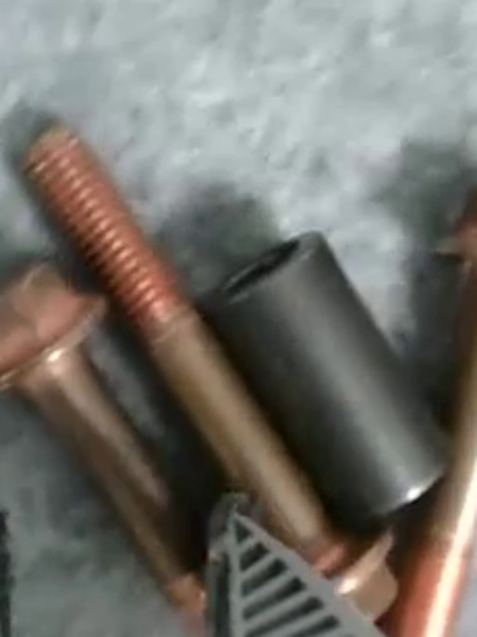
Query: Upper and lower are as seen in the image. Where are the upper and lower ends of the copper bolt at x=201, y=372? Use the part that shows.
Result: x=44, y=130 and x=364, y=623
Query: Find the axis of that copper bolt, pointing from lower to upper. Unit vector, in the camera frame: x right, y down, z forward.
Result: x=-0.54, y=-0.84, z=-0.05
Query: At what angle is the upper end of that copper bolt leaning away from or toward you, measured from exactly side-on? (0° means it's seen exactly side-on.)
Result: Toward me by 5°.
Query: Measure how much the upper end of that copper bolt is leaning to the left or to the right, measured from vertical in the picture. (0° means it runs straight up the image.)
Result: To the left by 33°.
